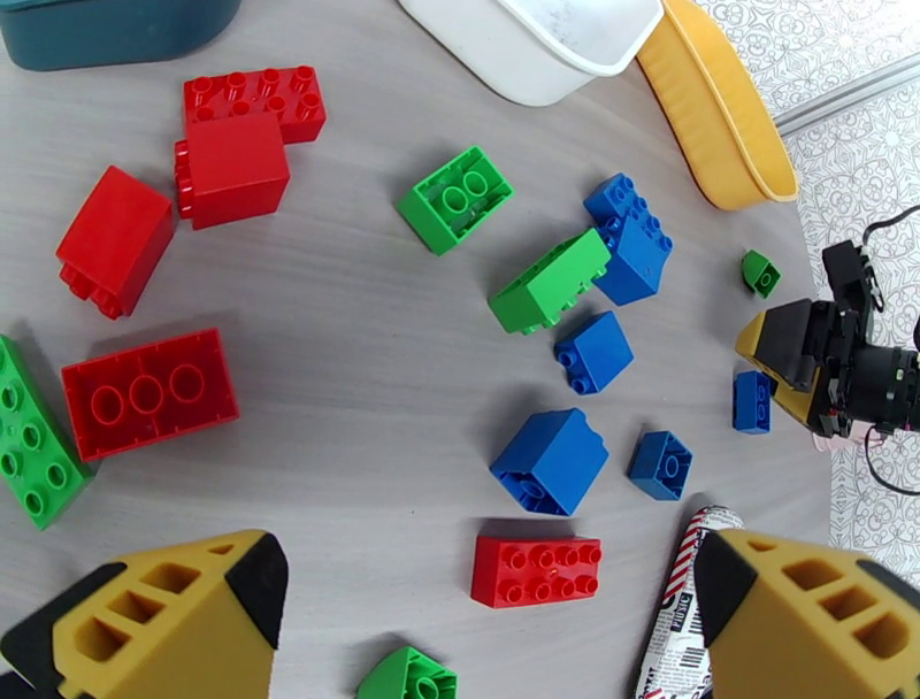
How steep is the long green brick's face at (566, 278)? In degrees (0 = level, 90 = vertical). 1 deg.
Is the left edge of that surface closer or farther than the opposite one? Closer.
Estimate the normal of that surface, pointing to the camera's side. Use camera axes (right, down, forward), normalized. x=0.51, y=-0.18, z=-0.84
